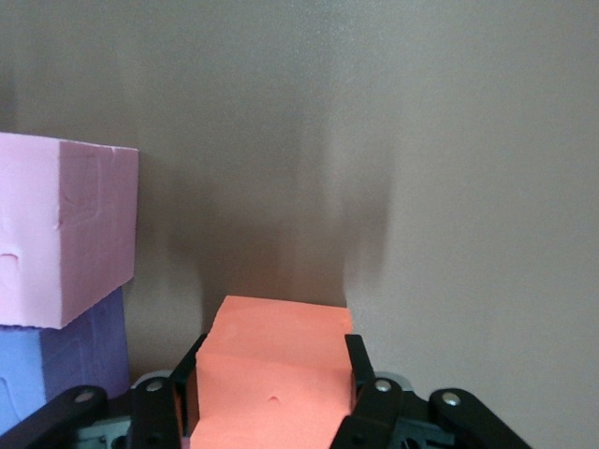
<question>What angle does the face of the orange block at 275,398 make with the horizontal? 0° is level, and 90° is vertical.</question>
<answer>1 degree.</answer>
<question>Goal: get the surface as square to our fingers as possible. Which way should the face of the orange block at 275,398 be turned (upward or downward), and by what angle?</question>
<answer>Turn it 5 degrees up.</answer>
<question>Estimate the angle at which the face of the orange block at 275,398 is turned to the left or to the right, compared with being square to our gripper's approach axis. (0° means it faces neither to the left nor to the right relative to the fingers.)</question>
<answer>1 degree right.</answer>
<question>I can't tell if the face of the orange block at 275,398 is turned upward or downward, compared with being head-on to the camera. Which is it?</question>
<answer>Down.</answer>
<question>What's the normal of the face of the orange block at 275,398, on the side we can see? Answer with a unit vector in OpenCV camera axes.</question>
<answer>(0.02, 0.17, -0.99)</answer>
